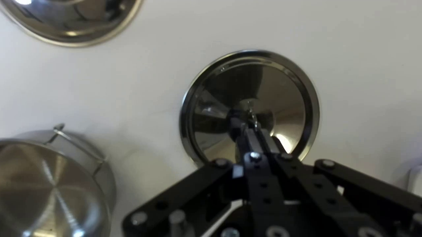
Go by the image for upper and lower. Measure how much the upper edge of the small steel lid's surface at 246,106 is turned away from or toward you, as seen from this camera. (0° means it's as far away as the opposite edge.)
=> Toward by 13°.
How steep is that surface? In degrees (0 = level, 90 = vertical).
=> 2°.
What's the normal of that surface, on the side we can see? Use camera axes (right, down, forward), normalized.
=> x=0.06, y=0.27, z=-0.96
